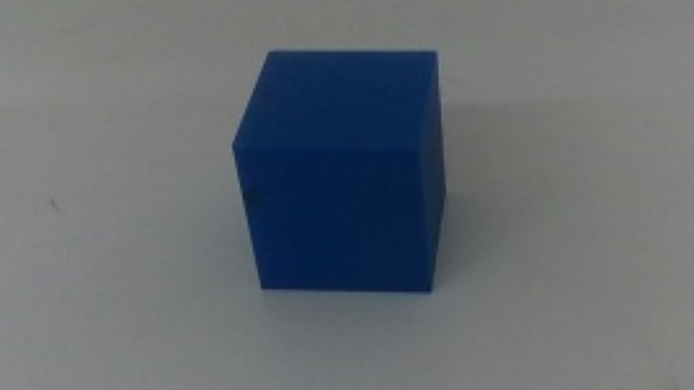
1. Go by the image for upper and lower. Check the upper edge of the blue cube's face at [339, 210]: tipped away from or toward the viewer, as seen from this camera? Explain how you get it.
Normal (right, down, forward): (-0.13, 0.59, -0.80)
Result: toward the viewer
